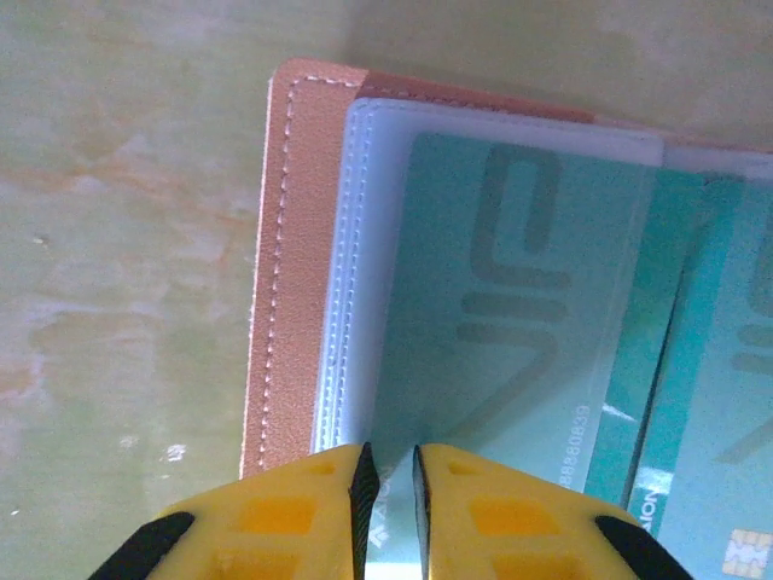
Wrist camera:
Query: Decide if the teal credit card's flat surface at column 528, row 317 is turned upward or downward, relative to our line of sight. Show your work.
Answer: Normal (right, down, forward): [0.13, 0.22, -0.97]
Result: Downward
